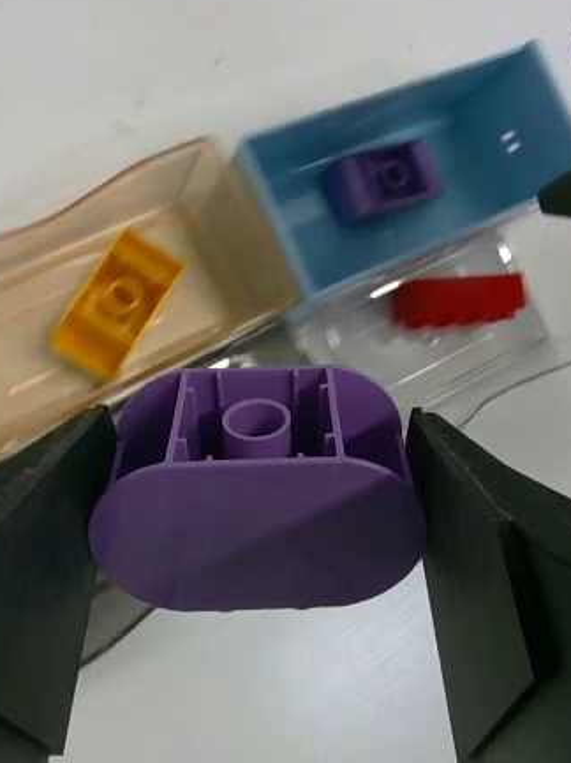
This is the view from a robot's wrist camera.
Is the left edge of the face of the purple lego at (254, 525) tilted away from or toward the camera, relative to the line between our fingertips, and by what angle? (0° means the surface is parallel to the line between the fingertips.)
0 deg
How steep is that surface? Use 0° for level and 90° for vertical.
36 deg
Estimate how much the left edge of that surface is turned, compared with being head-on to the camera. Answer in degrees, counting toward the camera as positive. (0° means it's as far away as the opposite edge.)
-3
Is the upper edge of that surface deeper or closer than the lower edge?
closer
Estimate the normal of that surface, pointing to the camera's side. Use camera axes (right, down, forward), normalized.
(0.00, 0.45, -0.89)
